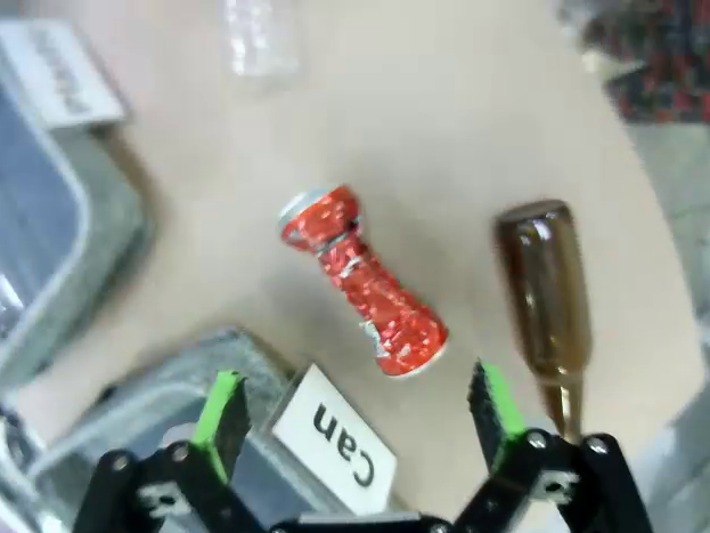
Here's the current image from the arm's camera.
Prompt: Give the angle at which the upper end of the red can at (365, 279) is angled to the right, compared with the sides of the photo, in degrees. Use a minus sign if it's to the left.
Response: -35

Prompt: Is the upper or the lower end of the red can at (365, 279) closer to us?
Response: upper

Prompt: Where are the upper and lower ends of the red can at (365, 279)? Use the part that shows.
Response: (303, 192) and (426, 367)

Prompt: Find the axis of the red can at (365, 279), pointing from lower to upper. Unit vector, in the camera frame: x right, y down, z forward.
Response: (-0.56, -0.80, -0.20)

